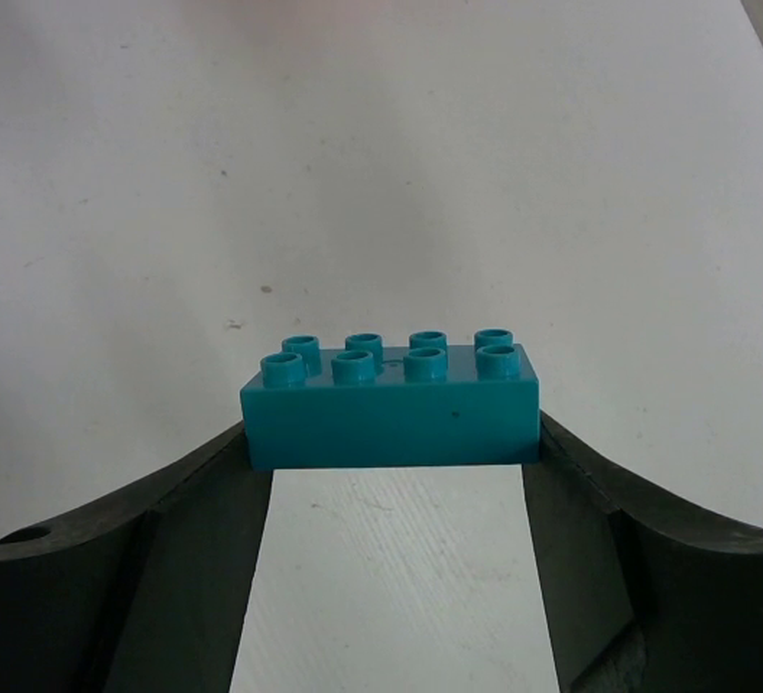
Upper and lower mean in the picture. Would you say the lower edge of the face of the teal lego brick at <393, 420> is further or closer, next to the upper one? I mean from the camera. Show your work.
Normal (right, down, forward): [-0.12, 0.27, -0.96]
Result: further
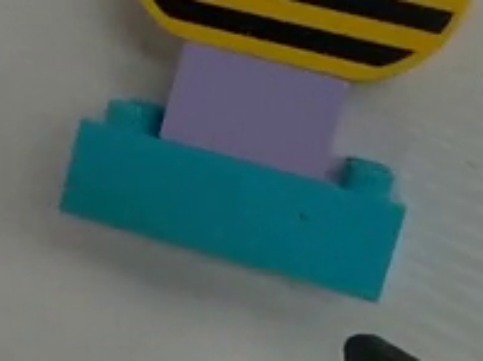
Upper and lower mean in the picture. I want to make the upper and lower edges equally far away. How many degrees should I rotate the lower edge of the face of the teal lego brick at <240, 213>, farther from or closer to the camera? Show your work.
Normal (right, down, forward): [-0.10, 0.10, -0.99]
Result: turn it closer to the camera by 8 deg
